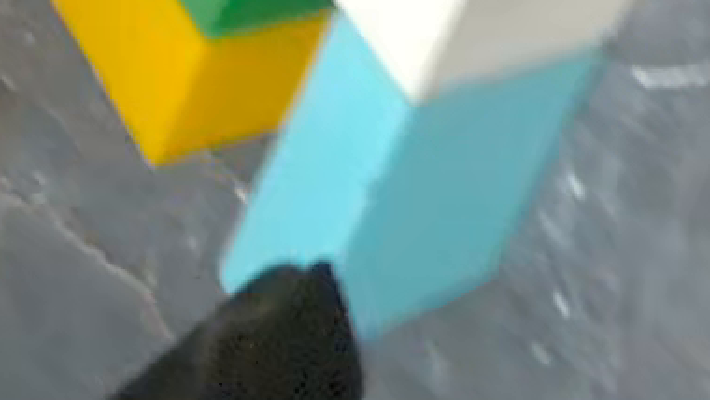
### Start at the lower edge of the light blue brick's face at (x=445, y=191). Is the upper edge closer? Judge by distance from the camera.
Yes

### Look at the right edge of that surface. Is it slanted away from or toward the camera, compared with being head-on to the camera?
Away

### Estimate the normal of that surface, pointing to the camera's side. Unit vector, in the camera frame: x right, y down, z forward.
x=0.55, y=0.69, z=-0.47

